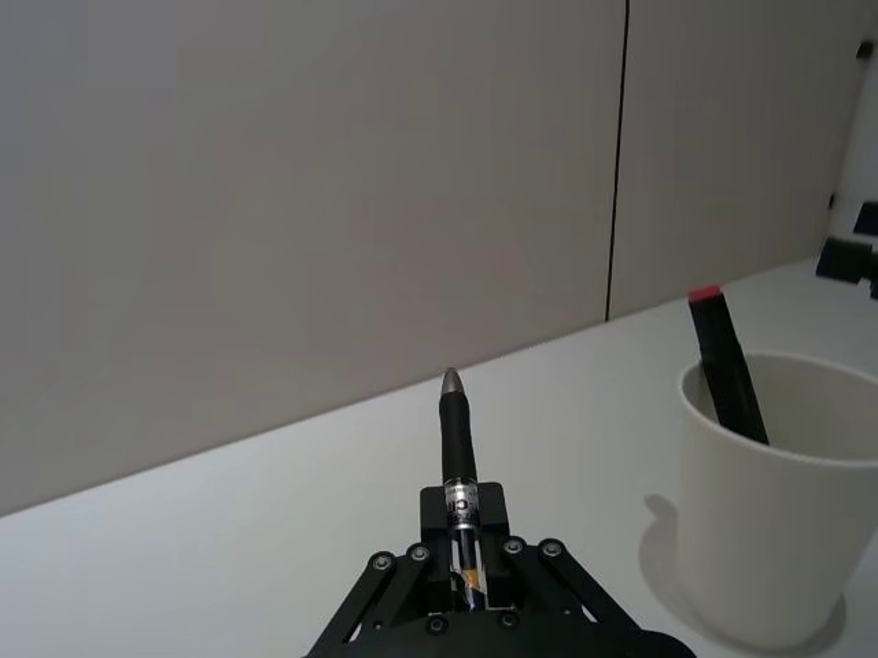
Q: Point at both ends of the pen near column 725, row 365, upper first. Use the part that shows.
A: column 702, row 287 and column 749, row 447
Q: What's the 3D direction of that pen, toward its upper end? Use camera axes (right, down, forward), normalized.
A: [-0.25, -0.97, 0.06]
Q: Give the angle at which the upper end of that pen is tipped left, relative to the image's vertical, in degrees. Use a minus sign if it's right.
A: 16
